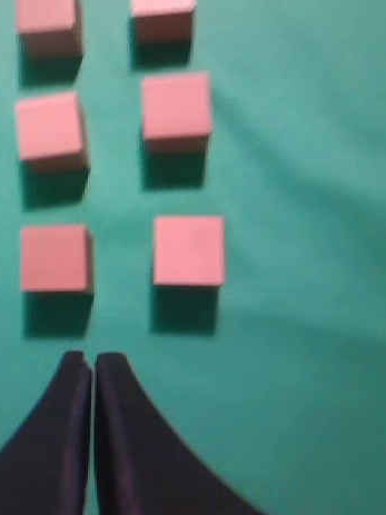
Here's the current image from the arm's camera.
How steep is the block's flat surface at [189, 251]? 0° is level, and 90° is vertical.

1°

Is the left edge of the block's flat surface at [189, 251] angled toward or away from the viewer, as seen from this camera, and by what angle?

toward the viewer by 2°

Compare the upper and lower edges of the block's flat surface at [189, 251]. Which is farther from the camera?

the upper edge

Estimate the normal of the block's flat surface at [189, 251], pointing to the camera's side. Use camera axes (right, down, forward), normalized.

(0.04, -0.13, -0.99)

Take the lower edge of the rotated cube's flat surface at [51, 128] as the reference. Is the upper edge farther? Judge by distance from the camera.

yes

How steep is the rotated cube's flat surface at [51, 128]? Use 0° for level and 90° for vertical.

3°

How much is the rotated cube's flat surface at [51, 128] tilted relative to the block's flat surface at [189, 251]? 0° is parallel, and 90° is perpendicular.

3°

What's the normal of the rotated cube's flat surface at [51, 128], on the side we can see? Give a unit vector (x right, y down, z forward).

(0.00, -0.09, -1.00)

